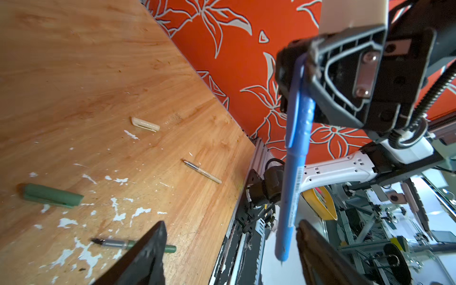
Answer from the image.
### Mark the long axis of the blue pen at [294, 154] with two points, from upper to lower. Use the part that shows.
[305, 53] and [283, 262]

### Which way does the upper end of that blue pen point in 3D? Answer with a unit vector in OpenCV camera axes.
[0.00, -0.96, -0.28]

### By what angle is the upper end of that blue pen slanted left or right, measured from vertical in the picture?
6 degrees right

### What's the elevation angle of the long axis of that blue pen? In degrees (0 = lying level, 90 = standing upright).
38 degrees

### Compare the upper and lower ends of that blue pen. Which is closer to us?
The upper end

